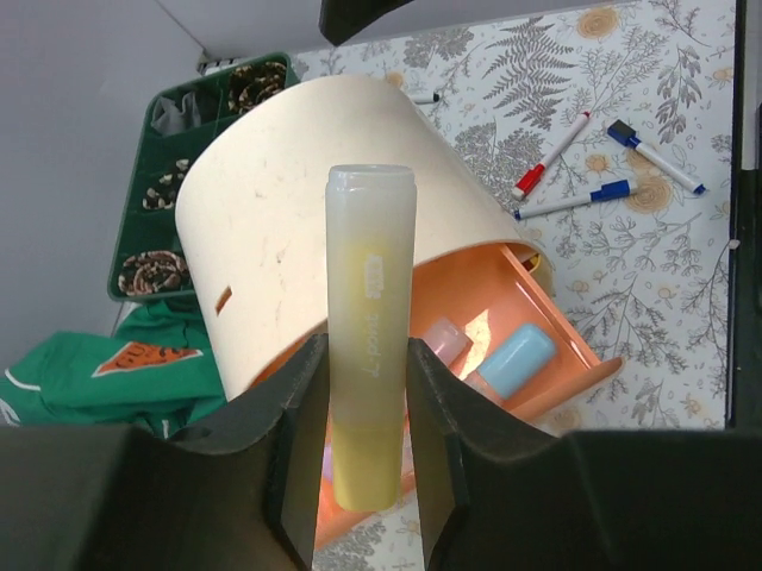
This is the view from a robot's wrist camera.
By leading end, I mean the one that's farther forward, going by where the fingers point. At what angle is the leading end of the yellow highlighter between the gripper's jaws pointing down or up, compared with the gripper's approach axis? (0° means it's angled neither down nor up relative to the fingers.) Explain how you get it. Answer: Ends: upper column 369, row 165; lower column 368, row 510
Axis, lower to upper (right, down, forward): x=0.01, y=-0.94, z=-0.34
Fingers: x=-0.01, y=-0.76, z=0.65
Result: 60° up
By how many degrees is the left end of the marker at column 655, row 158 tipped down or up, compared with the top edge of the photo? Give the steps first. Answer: Ends: left column 611, row 125; right column 702, row 193
Result: 37° up
